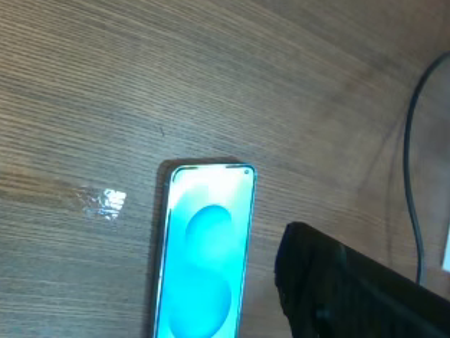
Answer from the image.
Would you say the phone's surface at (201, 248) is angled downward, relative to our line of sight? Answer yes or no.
yes
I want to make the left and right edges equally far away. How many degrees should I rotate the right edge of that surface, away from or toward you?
turn it toward me by 41°
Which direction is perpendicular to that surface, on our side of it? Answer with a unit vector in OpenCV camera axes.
(0.65, 0.23, -0.72)
